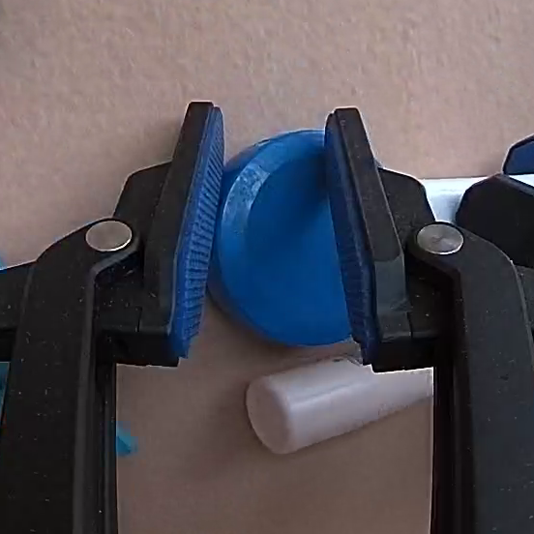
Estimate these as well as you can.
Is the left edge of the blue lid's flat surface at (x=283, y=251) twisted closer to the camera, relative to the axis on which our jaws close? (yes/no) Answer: yes
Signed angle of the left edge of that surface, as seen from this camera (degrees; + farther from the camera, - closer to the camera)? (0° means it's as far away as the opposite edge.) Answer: -33
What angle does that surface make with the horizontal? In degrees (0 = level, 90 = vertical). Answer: 3°
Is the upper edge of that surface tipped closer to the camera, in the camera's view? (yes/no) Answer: yes
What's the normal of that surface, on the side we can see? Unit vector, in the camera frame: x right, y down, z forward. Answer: [0.50, 0.23, -0.83]
